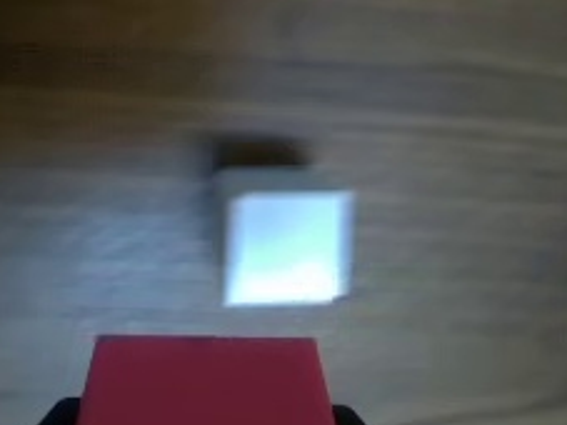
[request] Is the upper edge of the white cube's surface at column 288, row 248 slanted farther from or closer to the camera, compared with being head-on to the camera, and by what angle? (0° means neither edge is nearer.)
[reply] 18° closer to the camera
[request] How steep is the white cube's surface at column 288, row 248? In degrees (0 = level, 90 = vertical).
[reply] 1°
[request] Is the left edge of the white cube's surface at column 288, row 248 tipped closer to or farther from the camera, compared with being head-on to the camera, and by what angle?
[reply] 14° closer to the camera
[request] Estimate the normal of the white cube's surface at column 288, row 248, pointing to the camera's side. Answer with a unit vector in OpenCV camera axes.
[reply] (0.23, 0.26, -0.94)
